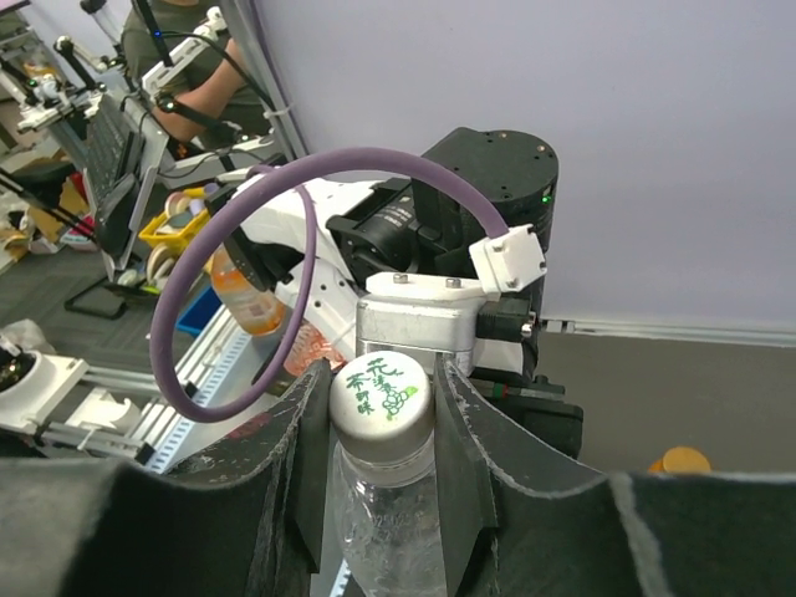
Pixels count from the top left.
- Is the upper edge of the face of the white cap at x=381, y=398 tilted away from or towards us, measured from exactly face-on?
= Away
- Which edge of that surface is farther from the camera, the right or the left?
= Left
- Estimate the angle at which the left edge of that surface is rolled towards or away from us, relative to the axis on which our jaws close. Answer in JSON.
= {"direction": "away", "degrees": 7}
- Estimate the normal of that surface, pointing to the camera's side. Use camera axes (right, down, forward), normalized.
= [-0.11, -0.69, -0.72]
